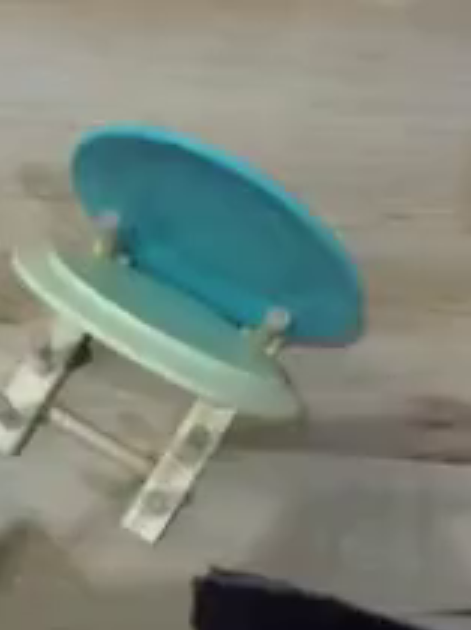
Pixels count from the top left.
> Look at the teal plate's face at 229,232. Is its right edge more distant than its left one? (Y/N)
N
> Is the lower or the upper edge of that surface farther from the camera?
The lower edge
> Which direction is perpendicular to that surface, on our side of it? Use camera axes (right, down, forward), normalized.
[-0.48, 0.76, -0.43]
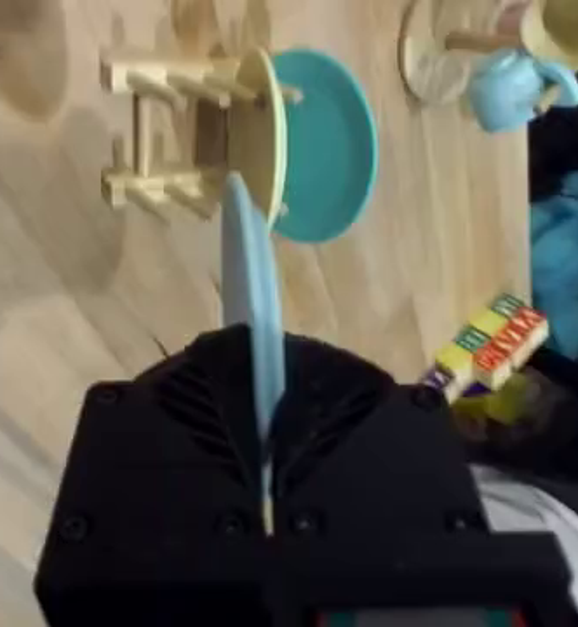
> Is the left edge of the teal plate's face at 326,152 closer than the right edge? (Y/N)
N
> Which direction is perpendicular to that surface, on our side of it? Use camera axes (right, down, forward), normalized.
[-0.65, 0.29, -0.70]
